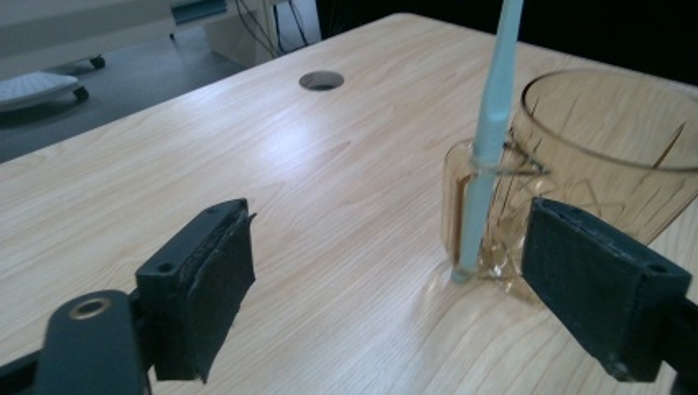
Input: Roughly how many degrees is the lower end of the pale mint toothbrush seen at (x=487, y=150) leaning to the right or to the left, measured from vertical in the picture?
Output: 11 deg to the left
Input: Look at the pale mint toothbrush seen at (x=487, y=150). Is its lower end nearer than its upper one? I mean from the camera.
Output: no
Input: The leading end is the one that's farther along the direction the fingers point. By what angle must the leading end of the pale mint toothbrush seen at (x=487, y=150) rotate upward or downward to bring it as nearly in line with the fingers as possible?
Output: turn it 73 deg upward
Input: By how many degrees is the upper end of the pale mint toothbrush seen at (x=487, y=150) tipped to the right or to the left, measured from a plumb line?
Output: 6 deg to the left
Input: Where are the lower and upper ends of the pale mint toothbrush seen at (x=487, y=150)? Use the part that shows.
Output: (x=462, y=282) and (x=515, y=0)
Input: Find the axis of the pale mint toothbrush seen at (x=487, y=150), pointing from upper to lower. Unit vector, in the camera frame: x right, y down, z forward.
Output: x=0.05, y=0.82, z=0.57
